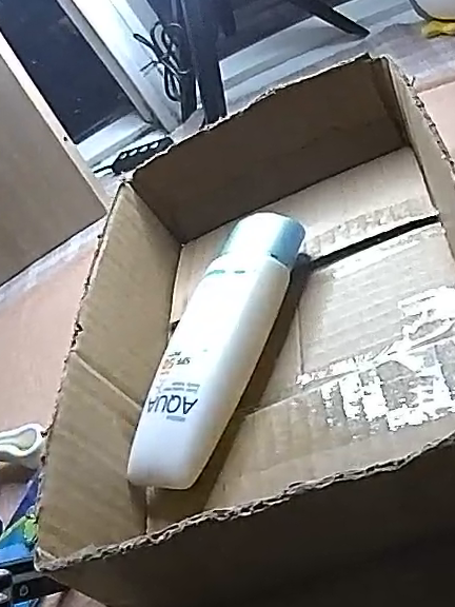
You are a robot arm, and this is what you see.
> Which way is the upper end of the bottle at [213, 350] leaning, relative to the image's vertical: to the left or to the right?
right
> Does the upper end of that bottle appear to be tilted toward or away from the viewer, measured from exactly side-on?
away
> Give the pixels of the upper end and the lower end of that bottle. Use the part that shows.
[281, 212] and [152, 492]
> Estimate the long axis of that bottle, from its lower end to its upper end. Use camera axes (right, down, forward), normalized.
x=0.37, y=-0.78, z=0.50
